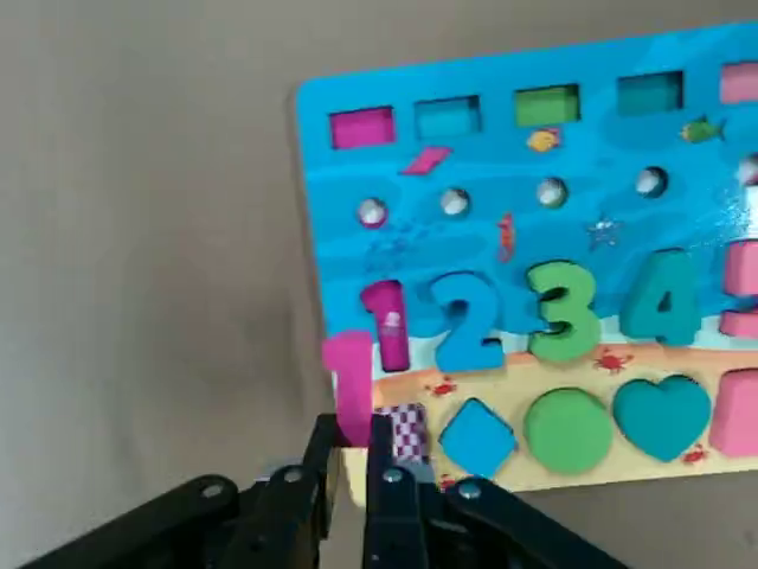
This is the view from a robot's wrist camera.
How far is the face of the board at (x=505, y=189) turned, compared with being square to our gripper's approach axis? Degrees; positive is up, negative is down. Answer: -1
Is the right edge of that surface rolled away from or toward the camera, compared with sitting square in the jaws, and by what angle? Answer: 0°
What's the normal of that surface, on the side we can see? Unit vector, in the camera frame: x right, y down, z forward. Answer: [-0.02, 0.12, -0.99]
